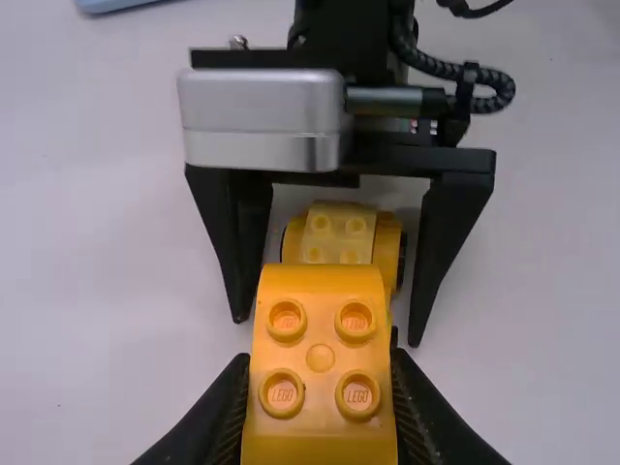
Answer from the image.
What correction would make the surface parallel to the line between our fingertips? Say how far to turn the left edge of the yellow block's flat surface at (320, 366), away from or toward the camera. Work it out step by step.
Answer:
Normal (right, down, forward): x=-0.03, y=-0.55, z=-0.83
Line between the fingertips: x=1.00, y=-0.01, z=-0.03
Result: turn it toward the camera by 1 degree
